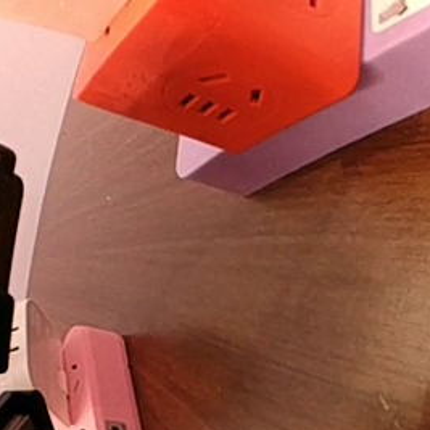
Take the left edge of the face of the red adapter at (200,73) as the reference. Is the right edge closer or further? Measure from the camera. closer
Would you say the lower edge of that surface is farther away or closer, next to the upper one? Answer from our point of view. farther away
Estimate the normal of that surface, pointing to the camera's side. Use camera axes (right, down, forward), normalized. x=-0.09, y=0.93, z=-0.35
